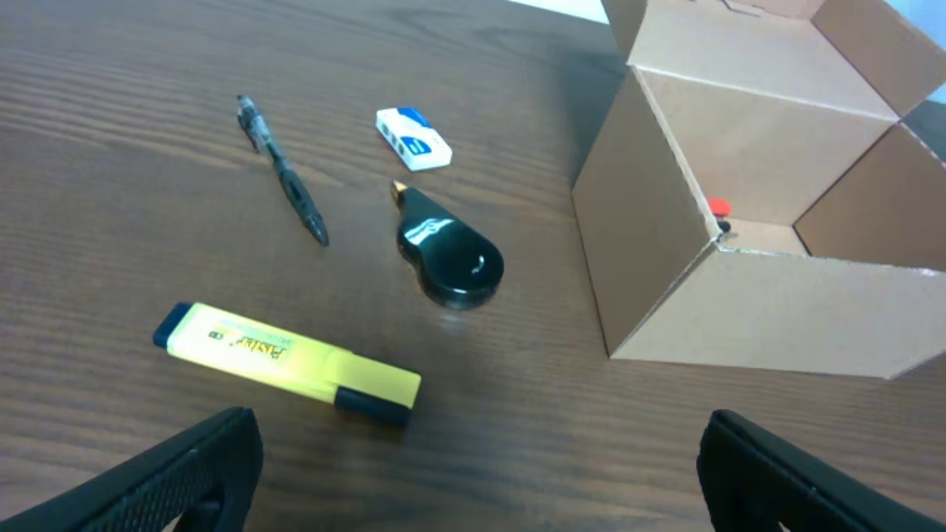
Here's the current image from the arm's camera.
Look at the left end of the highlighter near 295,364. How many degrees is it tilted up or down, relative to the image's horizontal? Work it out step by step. Ends: left 160,320; right 414,402
Result: up by 18 deg
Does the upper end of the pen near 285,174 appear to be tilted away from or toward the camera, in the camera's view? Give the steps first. Ends: upper 237,96; lower 329,245
Axis, lower to upper (right, down, forward): [-0.56, -0.70, 0.44]
Result: away
